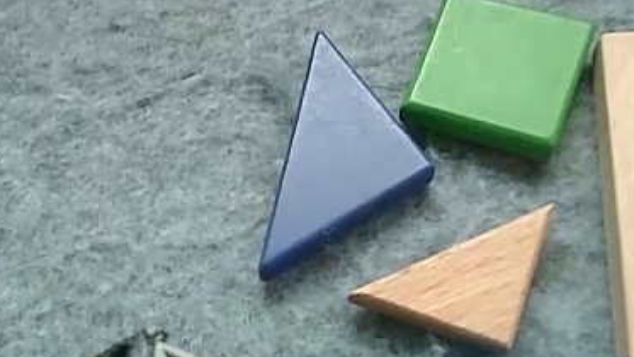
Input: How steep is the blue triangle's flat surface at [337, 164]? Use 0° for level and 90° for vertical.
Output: 1 deg
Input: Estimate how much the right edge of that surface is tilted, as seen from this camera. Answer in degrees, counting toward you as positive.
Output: 1
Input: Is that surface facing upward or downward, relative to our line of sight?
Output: upward
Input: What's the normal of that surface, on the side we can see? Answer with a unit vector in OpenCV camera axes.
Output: (-0.04, -0.44, -0.90)
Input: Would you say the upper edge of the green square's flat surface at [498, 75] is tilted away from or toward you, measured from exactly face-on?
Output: away from me
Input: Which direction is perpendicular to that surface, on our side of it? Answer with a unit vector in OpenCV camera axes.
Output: (-0.05, -0.43, -0.90)
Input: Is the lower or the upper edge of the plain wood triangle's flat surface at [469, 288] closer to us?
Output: the lower edge
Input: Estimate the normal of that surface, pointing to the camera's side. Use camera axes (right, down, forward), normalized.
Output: (-0.05, -0.44, -0.90)
